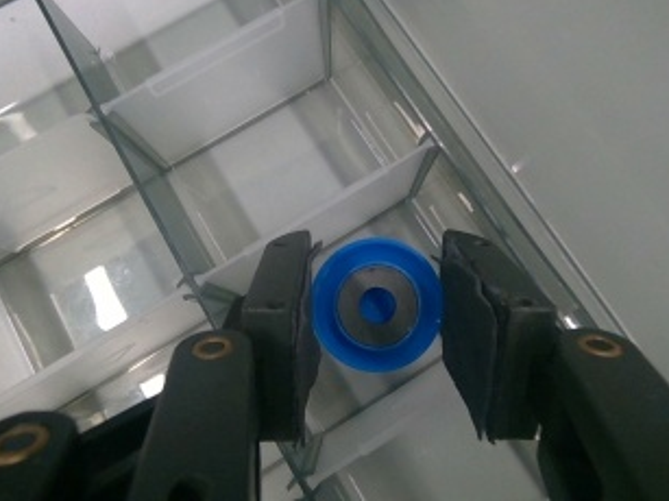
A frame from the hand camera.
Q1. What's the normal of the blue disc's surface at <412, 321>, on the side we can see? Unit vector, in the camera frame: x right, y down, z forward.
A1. (-0.05, 0.03, -1.00)

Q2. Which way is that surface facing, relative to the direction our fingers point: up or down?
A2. Up

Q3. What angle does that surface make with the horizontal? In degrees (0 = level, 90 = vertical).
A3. 12°

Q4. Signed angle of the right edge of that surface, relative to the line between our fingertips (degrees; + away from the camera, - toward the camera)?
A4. -3

